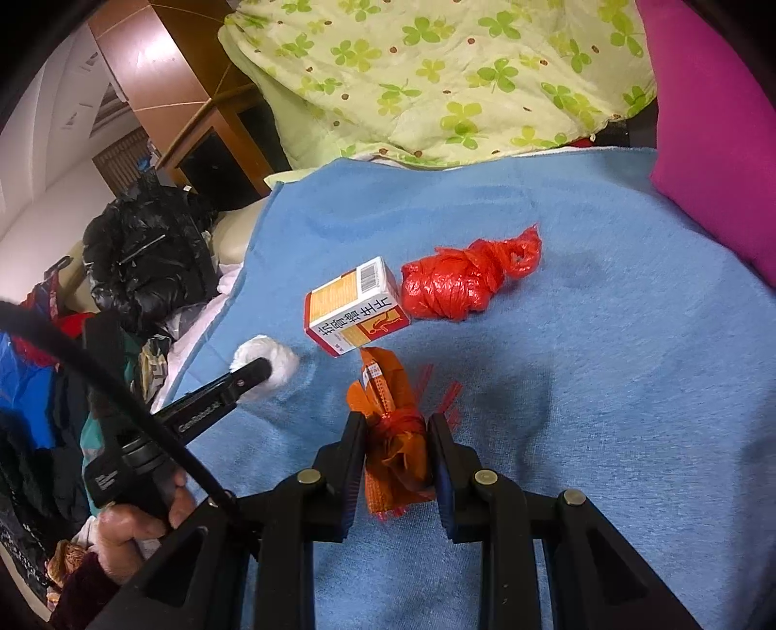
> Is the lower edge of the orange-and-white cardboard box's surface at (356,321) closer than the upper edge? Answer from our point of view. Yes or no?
no
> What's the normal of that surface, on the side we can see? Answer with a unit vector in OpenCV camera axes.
(0.09, 0.70, -0.71)
